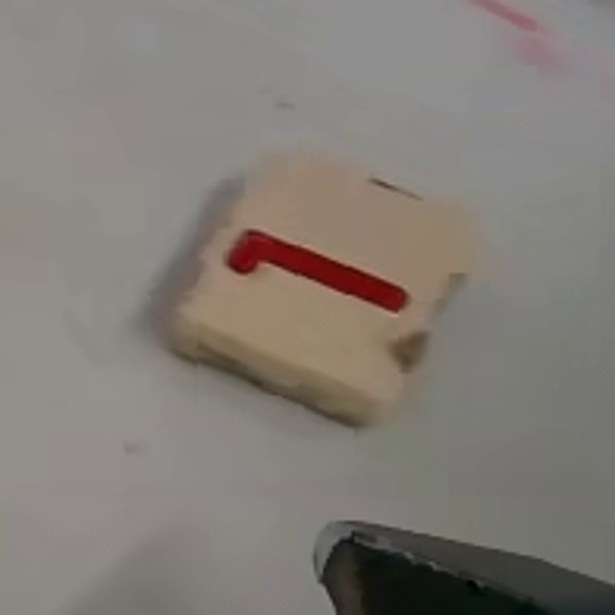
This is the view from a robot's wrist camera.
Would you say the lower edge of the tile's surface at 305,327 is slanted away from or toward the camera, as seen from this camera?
toward

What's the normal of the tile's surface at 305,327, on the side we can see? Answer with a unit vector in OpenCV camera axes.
(0.30, -0.67, -0.68)

